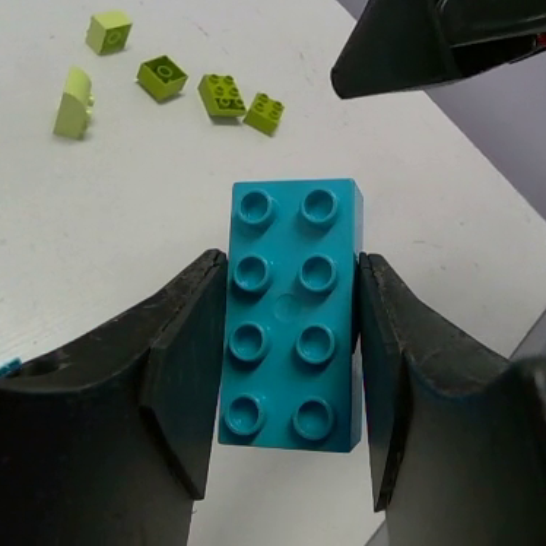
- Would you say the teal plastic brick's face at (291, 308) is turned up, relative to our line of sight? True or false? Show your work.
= Normal (right, down, forward): (-0.24, -0.20, -0.95)
Result: True
